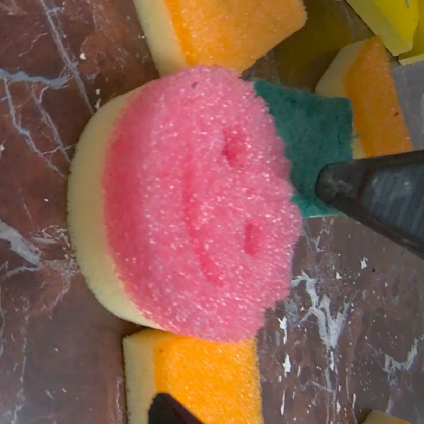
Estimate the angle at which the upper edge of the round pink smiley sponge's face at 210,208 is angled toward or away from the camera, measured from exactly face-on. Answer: 5° away from the camera
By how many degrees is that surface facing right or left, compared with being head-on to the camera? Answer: 59° right
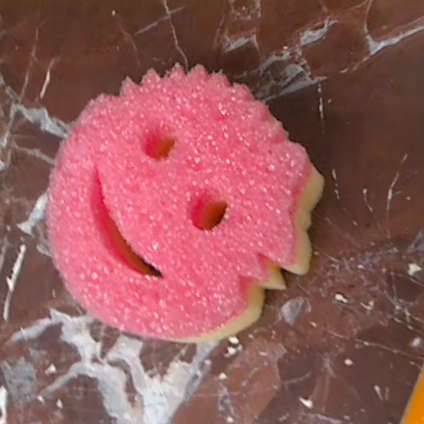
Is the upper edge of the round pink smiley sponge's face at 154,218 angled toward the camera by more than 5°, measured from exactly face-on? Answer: No
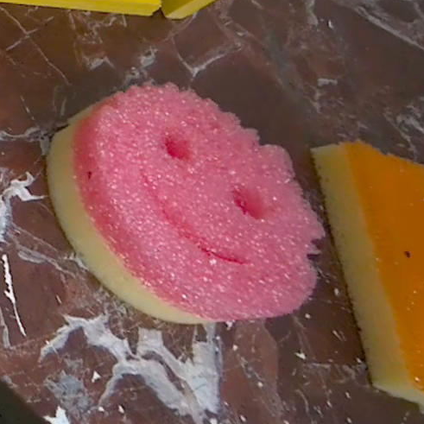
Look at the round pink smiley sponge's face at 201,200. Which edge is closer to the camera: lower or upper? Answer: The lower edge
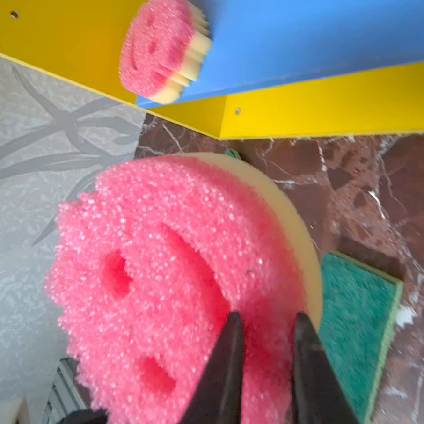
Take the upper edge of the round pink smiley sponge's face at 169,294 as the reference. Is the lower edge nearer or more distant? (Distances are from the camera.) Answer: More distant
